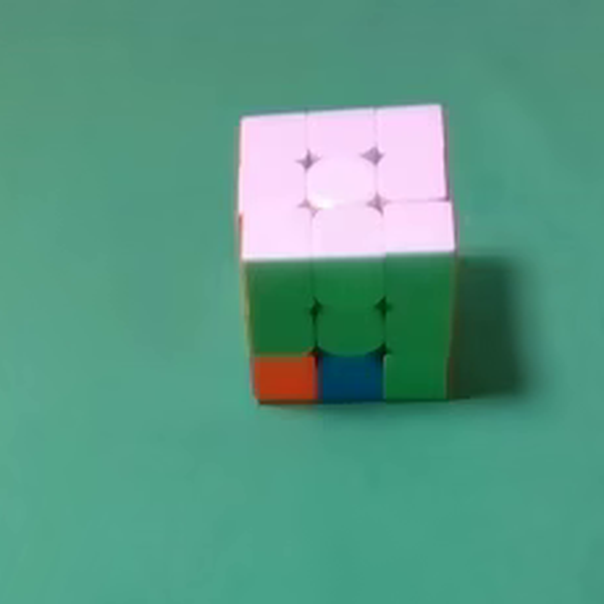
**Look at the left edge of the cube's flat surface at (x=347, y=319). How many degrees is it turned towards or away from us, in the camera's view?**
Towards us by 1 degree.

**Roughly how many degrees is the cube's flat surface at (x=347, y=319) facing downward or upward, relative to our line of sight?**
Downward by 44 degrees.

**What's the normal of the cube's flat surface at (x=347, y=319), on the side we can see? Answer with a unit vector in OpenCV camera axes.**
[-0.01, 0.69, -0.72]

